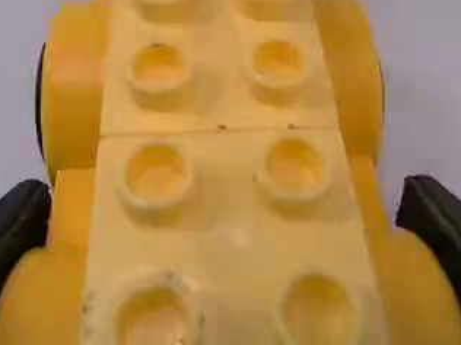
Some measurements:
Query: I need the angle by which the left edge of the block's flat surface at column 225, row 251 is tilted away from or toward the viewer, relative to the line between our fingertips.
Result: 2 degrees toward
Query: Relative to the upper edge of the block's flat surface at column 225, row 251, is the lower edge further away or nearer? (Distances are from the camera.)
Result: nearer
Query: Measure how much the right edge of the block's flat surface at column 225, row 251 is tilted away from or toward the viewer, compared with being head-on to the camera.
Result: 1 degree away
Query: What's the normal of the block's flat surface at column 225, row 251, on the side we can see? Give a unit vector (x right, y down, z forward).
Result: [0.02, -0.47, -0.88]
